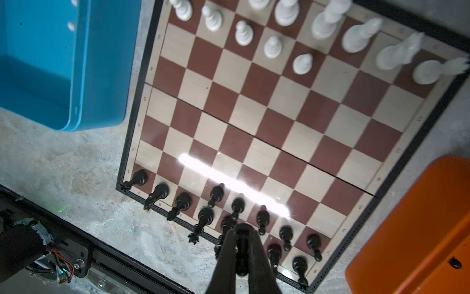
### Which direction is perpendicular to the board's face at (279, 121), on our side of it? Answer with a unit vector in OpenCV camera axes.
[-0.20, 0.23, -0.95]

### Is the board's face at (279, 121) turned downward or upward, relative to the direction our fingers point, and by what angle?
Up by 14°.

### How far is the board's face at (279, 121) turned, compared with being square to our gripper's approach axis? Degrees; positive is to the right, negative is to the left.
-10

